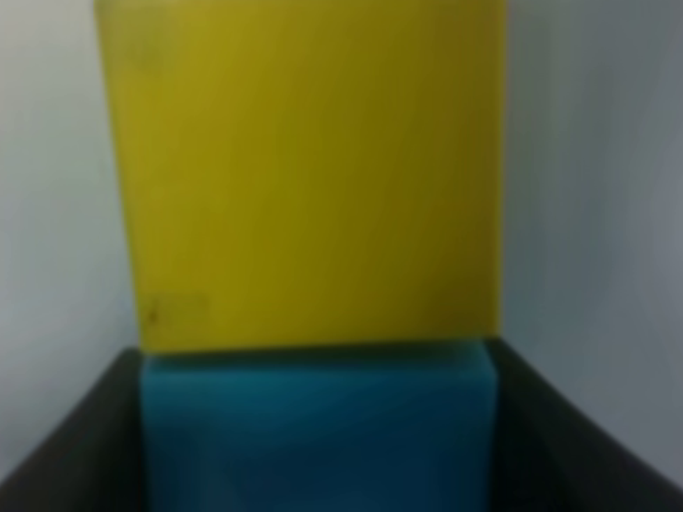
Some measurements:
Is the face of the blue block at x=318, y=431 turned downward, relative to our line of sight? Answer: yes
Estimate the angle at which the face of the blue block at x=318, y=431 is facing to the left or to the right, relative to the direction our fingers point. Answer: left by 2 deg
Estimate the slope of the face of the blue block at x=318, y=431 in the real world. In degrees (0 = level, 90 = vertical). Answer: 1 deg
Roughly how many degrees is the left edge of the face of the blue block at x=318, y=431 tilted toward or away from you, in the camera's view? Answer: toward by 3 deg
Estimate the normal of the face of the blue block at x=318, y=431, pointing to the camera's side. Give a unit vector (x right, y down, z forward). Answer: x=0.08, y=0.39, z=-0.92
